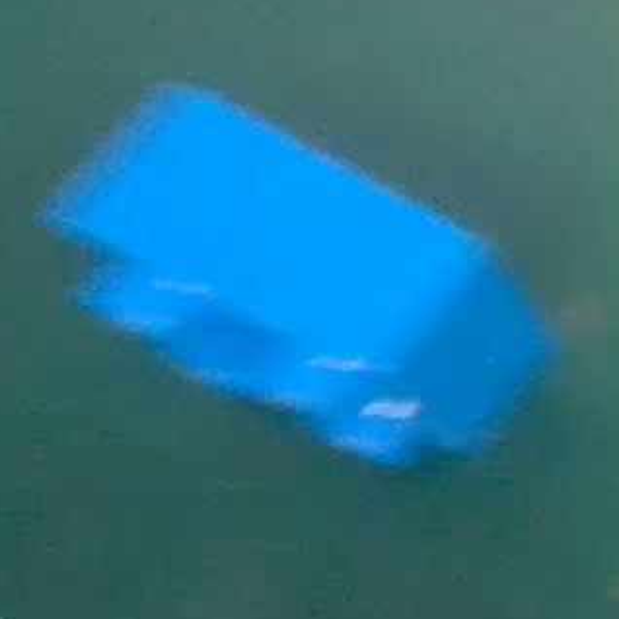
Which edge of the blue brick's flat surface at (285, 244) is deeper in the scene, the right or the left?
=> Left.
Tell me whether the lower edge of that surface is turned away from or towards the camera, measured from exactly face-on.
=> Towards.
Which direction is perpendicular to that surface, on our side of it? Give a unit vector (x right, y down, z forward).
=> [-0.34, -0.34, -0.88]
